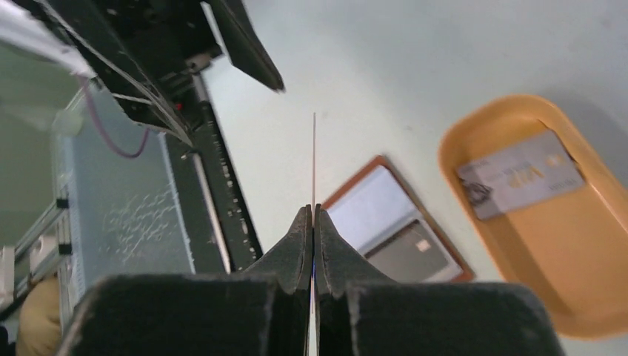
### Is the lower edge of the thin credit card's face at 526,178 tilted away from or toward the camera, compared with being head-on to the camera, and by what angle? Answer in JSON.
{"direction": "toward", "degrees": 10}

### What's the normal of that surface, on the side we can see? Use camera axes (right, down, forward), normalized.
x=-0.51, y=-0.17, z=-0.84

